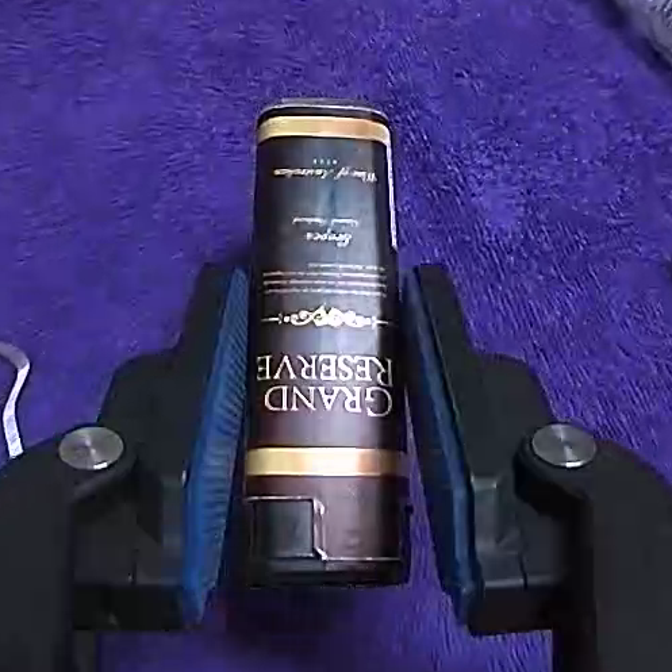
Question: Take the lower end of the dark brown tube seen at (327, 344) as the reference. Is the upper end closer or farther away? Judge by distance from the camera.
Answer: farther away

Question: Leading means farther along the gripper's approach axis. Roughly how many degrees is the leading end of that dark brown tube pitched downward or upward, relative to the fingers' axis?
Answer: up by 42°

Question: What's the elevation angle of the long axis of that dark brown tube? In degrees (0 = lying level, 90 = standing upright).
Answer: 5°

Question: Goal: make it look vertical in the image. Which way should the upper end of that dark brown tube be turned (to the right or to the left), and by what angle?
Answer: turn it right by 1°

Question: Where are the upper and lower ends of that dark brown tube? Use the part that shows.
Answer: (324, 102) and (330, 585)

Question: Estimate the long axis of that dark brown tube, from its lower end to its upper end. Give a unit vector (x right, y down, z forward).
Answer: (-0.02, -0.97, 0.26)

